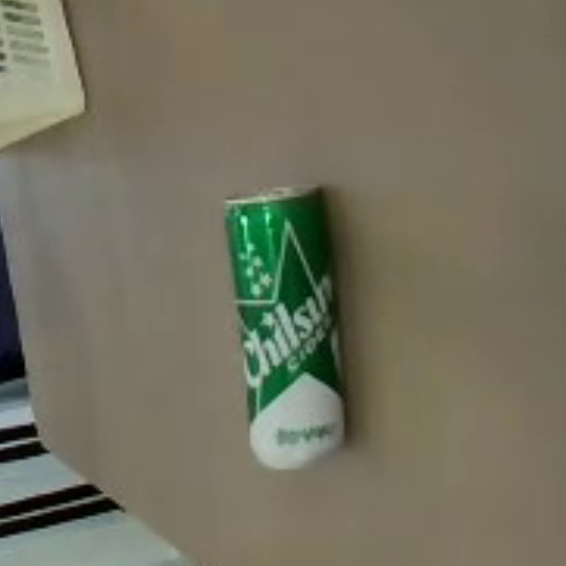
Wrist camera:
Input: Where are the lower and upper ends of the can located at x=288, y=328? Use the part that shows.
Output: x=297, y=467 and x=273, y=190
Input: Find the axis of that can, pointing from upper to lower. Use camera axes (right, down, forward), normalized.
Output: x=0.09, y=0.99, z=0.10
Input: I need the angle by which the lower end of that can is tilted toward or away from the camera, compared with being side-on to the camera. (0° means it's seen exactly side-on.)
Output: 8° away
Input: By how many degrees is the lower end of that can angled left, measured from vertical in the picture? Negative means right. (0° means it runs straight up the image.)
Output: -5
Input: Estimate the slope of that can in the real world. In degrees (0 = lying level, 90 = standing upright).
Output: 1°
